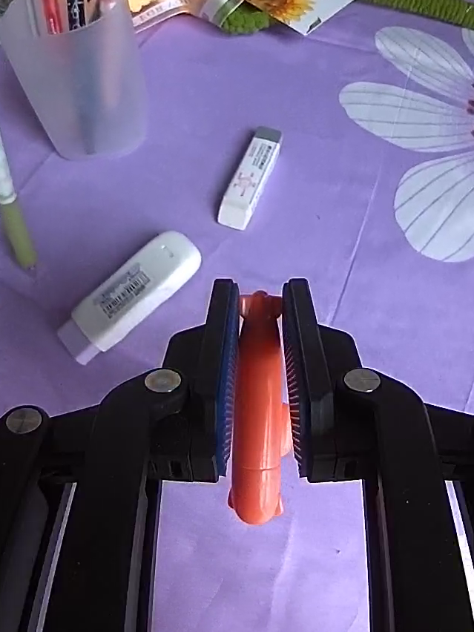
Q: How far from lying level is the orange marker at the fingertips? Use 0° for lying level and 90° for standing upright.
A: 24 degrees.
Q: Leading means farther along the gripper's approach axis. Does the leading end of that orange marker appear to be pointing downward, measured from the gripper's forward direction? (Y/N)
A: N
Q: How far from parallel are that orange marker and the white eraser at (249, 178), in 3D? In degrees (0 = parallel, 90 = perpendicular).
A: 28 degrees.
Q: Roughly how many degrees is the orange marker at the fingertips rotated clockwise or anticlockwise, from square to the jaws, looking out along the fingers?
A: 0 degrees.
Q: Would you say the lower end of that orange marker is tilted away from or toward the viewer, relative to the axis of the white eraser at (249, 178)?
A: Away from the viewer.
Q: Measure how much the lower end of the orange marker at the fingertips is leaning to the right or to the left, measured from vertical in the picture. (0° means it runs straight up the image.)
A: 0 degrees.
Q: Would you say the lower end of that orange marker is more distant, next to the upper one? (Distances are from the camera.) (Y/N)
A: Y
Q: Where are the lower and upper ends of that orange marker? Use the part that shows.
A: (259, 525) and (260, 291)
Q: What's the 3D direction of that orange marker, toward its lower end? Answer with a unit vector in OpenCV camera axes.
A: [-0.01, 1.00, 0.07]
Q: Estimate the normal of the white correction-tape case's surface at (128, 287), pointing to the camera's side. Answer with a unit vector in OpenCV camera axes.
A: [-0.08, -0.25, -0.97]
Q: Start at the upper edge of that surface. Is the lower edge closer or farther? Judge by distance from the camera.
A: Closer.
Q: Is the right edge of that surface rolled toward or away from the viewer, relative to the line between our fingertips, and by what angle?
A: Toward the viewer by 2 degrees.
